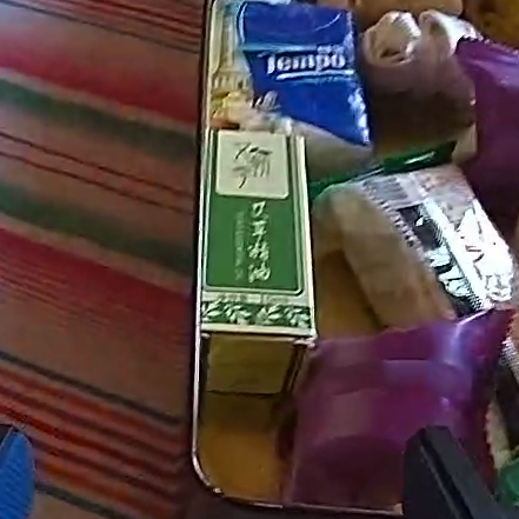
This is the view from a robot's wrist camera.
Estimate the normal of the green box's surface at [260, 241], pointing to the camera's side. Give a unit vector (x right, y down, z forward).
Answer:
(0.12, -0.59, -0.79)
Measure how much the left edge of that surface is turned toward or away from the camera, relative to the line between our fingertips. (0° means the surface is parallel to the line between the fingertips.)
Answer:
3 degrees toward the camera.
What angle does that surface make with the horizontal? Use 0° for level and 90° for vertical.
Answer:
3 degrees.
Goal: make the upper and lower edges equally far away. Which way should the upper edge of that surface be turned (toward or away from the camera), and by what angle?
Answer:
Turn it 38 degrees toward the camera.
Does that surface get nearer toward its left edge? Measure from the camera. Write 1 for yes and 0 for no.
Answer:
1
